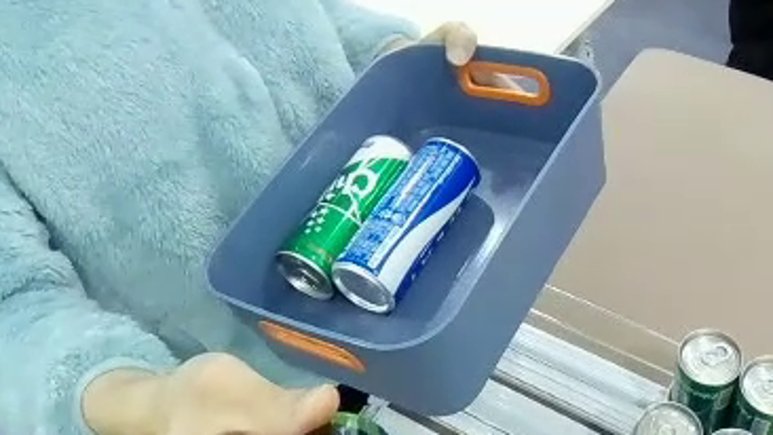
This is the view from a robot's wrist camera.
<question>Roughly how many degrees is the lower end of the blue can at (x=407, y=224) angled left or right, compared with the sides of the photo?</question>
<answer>Left by 34 degrees</answer>
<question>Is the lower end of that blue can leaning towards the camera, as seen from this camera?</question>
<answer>Yes</answer>
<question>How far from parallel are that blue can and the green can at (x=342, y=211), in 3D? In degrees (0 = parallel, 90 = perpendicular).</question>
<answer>0 degrees</answer>
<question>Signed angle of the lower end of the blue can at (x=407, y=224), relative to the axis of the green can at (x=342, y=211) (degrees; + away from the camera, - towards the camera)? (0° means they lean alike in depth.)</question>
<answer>0</answer>
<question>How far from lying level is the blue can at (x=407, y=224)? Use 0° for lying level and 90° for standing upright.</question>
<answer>3 degrees</answer>
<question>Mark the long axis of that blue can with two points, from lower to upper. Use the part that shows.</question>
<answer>(x=354, y=303) and (x=461, y=146)</answer>
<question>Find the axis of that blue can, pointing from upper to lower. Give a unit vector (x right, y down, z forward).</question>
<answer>x=-0.50, y=0.73, z=-0.46</answer>
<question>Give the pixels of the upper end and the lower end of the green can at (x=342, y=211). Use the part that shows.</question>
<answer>(x=396, y=138) and (x=289, y=284)</answer>
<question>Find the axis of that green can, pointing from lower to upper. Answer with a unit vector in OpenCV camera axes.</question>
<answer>x=0.51, y=-0.73, z=0.46</answer>
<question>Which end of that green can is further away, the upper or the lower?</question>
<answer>The upper end</answer>
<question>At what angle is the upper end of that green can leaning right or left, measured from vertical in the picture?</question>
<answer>Right by 36 degrees</answer>
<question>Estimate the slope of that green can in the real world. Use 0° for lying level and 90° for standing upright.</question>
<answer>3 degrees</answer>
